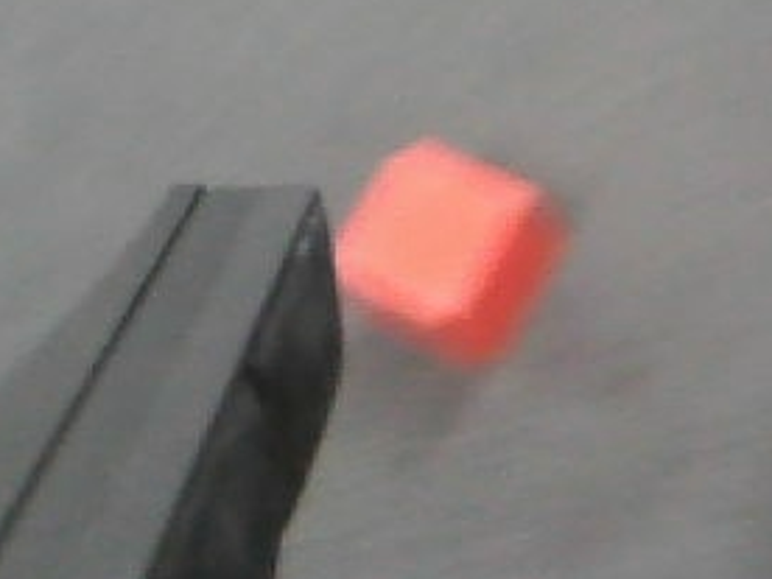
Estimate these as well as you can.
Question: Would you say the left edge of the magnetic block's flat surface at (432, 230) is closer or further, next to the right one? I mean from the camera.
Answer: Further

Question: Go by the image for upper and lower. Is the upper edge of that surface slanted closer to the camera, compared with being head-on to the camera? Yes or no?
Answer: No

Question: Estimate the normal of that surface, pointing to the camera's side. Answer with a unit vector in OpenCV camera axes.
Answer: x=-0.30, y=-0.37, z=-0.88

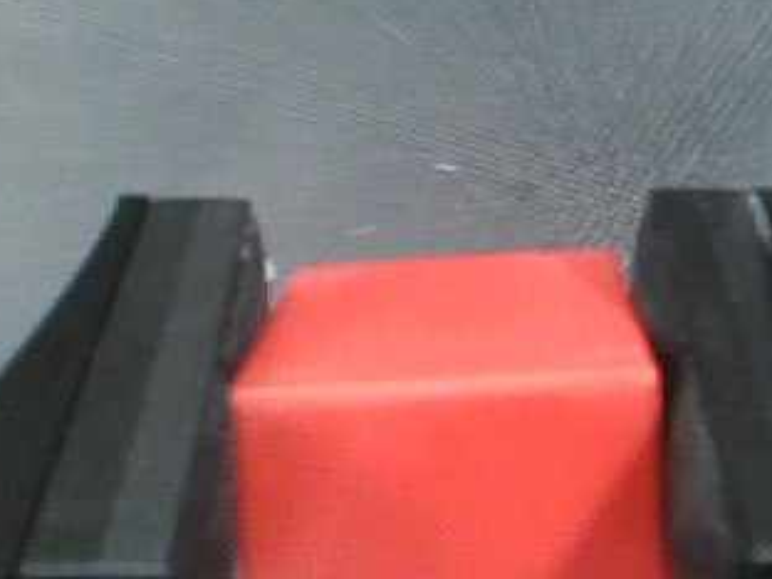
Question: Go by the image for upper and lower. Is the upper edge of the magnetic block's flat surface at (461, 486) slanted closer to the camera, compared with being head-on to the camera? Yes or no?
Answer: Yes

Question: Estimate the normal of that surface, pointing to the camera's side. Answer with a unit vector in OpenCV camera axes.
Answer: x=-0.05, y=0.45, z=-0.89

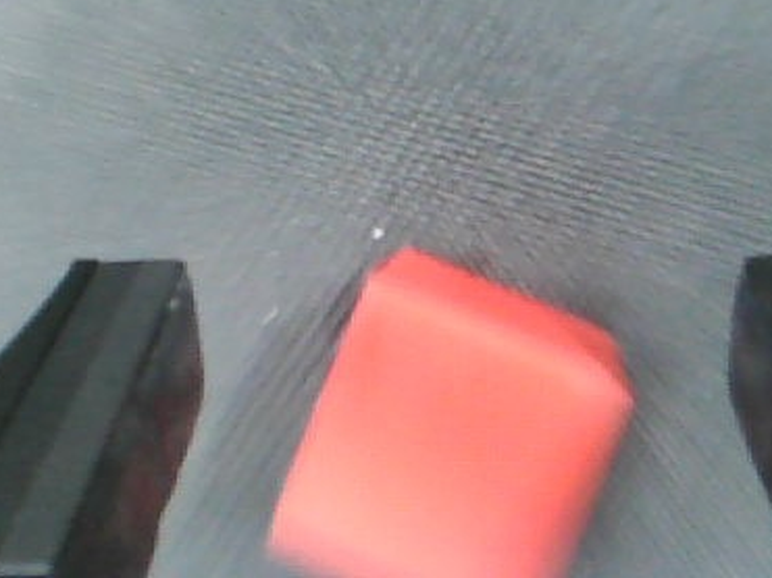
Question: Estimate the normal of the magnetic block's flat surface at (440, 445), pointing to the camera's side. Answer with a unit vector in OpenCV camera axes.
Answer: x=-0.14, y=0.13, z=-0.98

